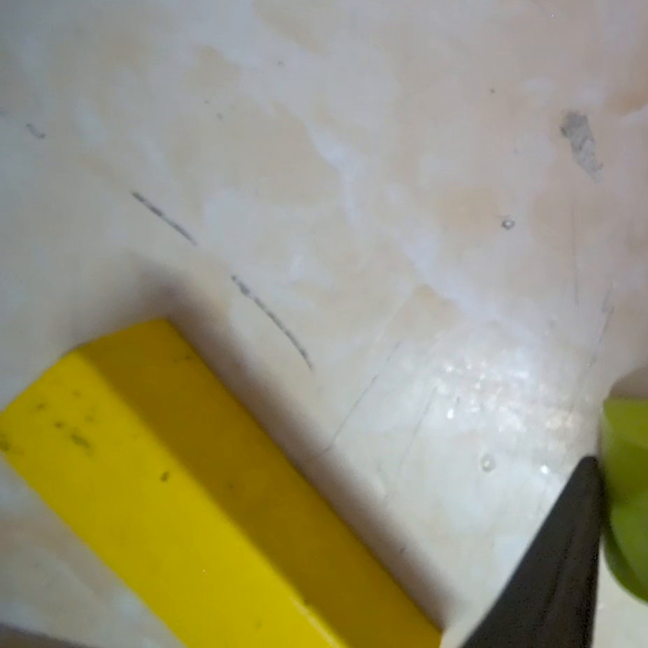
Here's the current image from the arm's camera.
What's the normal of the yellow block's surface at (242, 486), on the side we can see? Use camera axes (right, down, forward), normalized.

[0.43, -0.44, -0.79]

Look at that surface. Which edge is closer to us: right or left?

the left edge

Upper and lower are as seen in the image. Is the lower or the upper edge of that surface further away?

the upper edge

